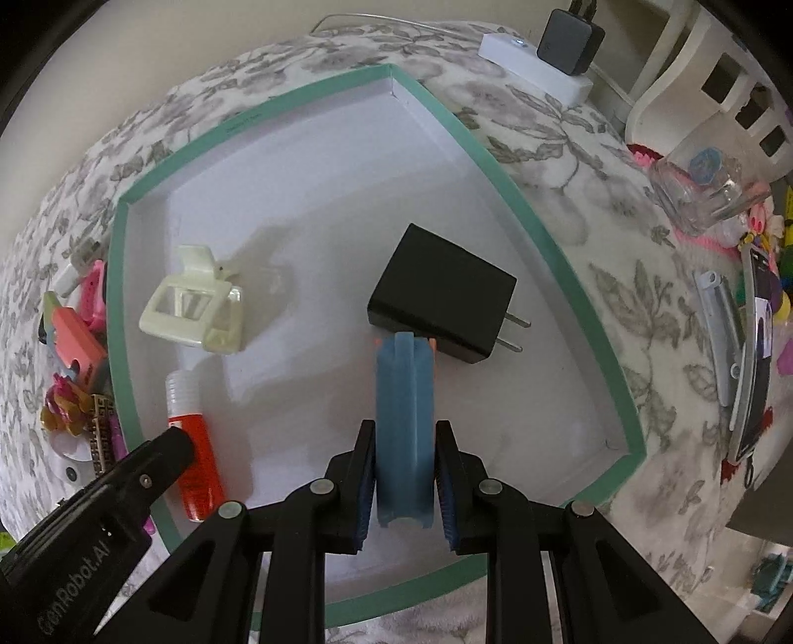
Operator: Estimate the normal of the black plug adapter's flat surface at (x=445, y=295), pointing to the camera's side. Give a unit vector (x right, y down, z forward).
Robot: [0.02, -0.26, -0.97]
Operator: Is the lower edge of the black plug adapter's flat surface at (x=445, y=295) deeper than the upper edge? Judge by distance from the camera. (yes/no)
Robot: No
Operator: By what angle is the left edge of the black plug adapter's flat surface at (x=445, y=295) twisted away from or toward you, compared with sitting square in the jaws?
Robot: 2° toward
